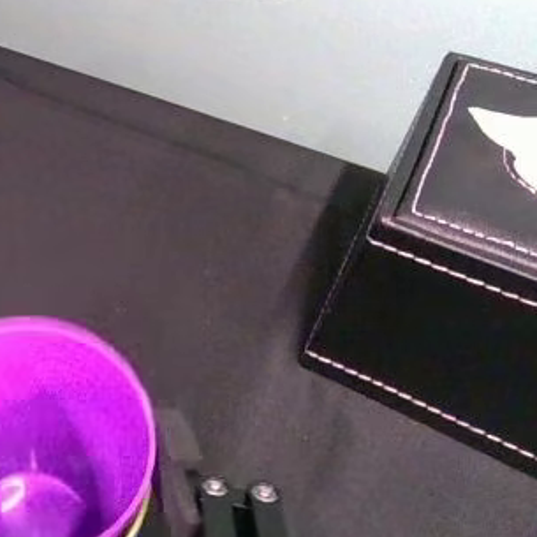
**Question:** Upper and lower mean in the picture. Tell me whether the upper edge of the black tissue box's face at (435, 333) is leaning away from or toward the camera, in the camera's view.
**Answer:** Toward the camera

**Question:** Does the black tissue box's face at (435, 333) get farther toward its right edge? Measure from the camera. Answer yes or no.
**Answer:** No

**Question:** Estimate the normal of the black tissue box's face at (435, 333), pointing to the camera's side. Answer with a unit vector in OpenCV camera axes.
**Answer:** (-0.33, 0.65, -0.68)

